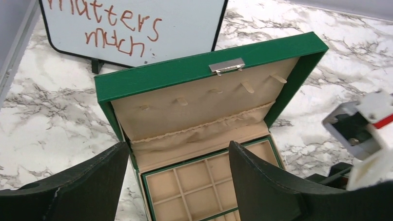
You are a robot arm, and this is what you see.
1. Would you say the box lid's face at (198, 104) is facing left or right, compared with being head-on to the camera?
Right
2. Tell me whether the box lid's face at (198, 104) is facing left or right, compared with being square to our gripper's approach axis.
Right
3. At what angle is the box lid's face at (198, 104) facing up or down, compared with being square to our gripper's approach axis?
7 degrees down
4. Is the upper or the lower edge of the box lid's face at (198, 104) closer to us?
The upper edge
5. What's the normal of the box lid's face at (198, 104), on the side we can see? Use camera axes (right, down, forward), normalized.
[0.35, 0.77, -0.54]
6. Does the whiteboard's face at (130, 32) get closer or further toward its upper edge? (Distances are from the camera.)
Closer
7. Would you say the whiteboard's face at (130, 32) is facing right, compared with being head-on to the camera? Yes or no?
No
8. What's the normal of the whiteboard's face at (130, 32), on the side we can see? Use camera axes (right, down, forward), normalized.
[-0.08, 0.59, -0.80]
